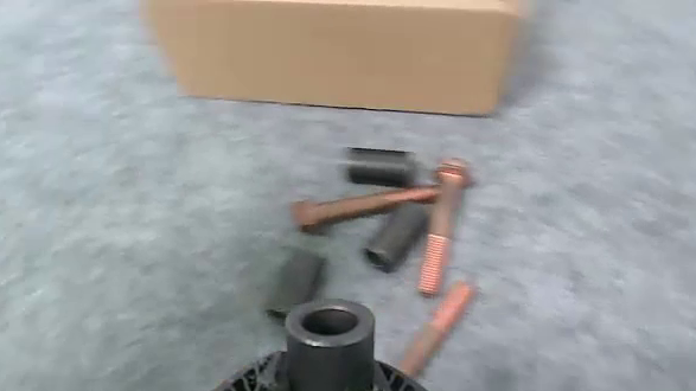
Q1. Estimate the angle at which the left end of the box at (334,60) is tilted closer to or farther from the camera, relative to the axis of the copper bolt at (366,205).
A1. 25° farther from the camera

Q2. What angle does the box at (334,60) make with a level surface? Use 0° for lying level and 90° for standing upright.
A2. 3°

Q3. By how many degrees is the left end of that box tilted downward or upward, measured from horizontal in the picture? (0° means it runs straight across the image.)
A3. 1° upward

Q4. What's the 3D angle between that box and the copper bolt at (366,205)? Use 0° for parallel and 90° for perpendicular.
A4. 26°

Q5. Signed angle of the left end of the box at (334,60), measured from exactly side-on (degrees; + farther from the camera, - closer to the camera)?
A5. 14

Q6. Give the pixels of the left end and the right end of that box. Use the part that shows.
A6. (149,57) and (513,63)

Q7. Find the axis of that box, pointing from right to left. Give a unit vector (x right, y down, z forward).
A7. x=-0.98, y=-0.05, z=0.18

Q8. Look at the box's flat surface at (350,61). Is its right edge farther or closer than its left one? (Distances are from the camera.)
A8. closer

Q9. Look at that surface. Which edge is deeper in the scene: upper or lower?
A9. the lower edge

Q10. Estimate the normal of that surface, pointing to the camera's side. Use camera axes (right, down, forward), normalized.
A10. x=-0.15, y=0.81, z=-0.56

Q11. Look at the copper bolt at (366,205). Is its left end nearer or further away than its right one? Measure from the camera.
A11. nearer

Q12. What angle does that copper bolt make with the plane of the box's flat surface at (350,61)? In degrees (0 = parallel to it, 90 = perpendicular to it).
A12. 24°

